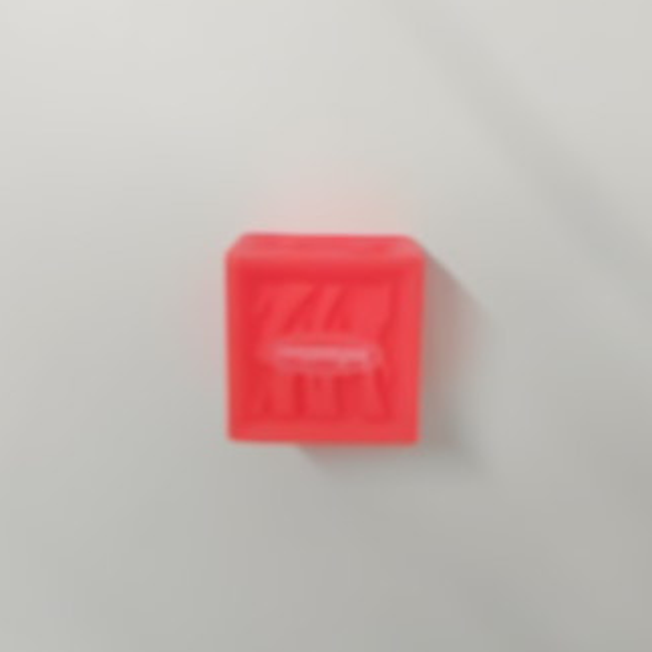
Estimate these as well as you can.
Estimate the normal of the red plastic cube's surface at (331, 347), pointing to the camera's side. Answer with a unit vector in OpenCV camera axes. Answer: [0.01, 0.13, -0.99]
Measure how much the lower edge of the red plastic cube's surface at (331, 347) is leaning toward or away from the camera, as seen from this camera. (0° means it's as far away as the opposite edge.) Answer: 8° away
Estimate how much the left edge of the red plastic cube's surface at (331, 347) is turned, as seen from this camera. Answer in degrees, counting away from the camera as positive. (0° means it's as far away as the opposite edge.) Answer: -1
